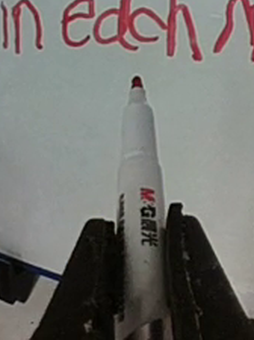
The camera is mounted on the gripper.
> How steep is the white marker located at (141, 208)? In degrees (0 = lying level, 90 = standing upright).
20 degrees
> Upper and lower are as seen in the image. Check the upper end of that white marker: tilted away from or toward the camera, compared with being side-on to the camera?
away from the camera
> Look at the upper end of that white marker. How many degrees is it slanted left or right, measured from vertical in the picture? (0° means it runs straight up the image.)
left by 2 degrees
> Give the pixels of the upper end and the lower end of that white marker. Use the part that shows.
(137, 77) and (146, 339)
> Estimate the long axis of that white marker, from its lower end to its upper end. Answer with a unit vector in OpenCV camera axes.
x=0.00, y=-0.62, z=0.78
